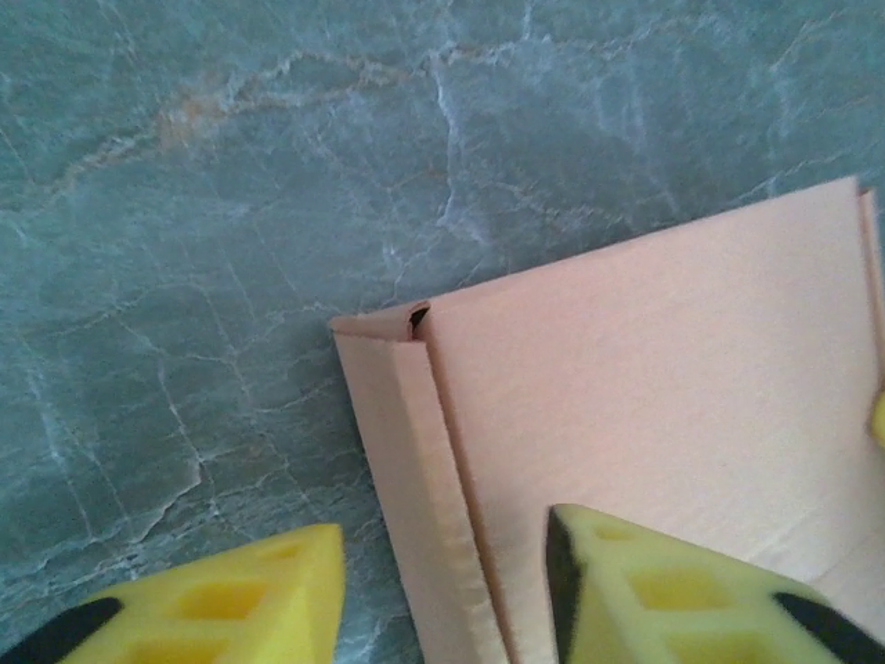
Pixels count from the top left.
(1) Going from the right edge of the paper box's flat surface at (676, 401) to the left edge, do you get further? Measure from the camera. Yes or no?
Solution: No
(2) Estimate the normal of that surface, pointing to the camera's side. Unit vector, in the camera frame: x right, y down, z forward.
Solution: [0.46, 0.01, -0.89]
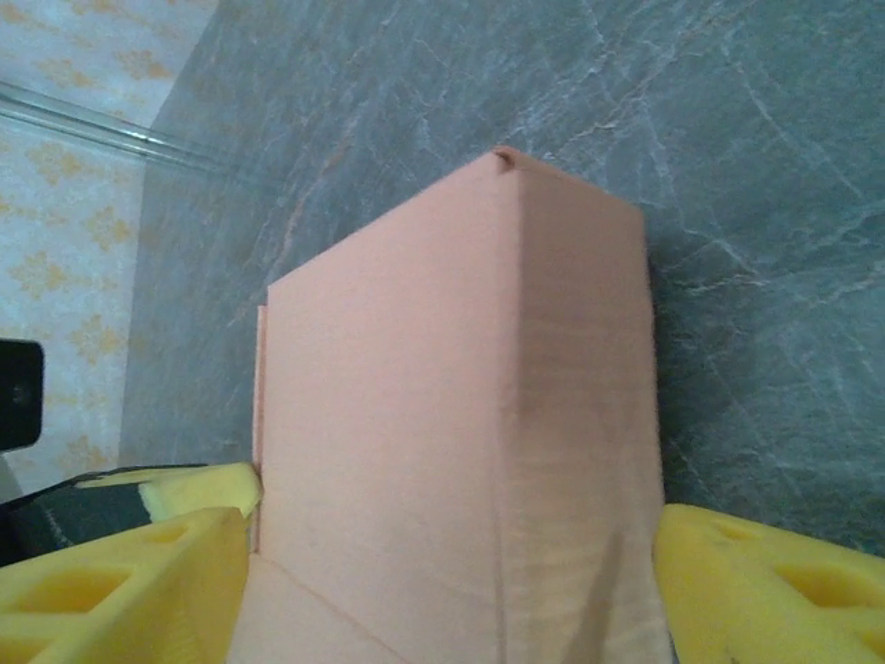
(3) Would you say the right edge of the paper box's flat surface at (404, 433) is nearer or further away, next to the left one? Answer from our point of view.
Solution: Nearer
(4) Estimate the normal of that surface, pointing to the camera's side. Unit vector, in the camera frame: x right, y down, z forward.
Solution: [-0.82, -0.07, -0.56]
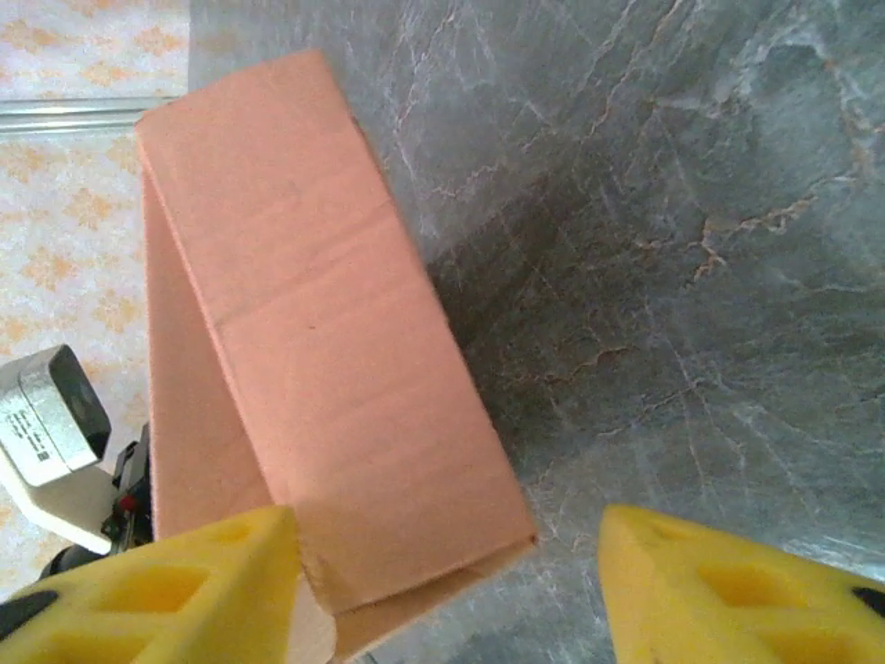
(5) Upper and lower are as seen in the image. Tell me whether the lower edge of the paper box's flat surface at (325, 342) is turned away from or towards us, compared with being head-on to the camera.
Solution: Towards
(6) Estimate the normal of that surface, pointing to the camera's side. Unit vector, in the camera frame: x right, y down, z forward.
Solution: [-0.10, -0.16, -0.98]
